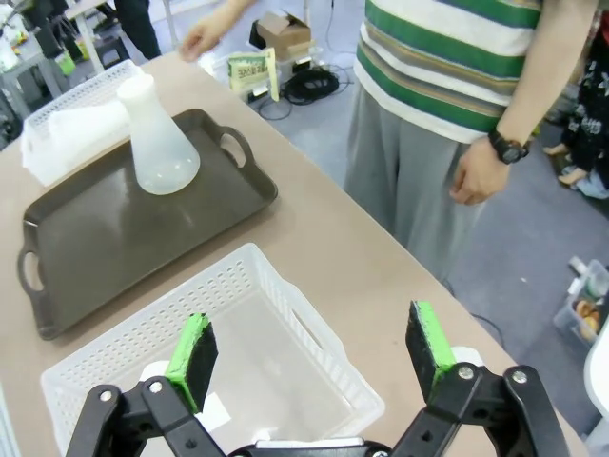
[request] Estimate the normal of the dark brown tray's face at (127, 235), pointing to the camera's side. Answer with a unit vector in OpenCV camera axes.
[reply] [-0.04, -0.57, -0.82]
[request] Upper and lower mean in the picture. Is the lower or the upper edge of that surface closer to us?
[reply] Lower.
